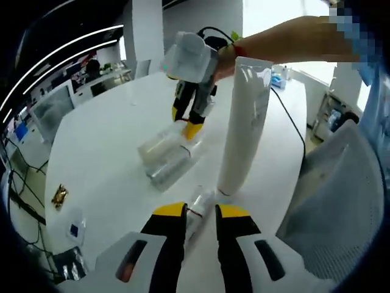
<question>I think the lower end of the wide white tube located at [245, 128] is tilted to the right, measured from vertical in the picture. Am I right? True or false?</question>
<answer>False</answer>
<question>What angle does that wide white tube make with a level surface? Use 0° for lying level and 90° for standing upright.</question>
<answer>88 deg</answer>
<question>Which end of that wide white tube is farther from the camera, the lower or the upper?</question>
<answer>Lower</answer>
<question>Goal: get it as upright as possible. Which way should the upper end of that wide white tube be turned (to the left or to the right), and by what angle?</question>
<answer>Turn it right by 2 deg</answer>
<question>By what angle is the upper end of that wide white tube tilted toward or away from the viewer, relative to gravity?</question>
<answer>Away by 2 deg</answer>
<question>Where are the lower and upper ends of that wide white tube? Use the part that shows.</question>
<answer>[226, 196] and [255, 58]</answer>
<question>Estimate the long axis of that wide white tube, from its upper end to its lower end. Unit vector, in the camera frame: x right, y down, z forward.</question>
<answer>[0.04, 0.76, 0.65]</answer>
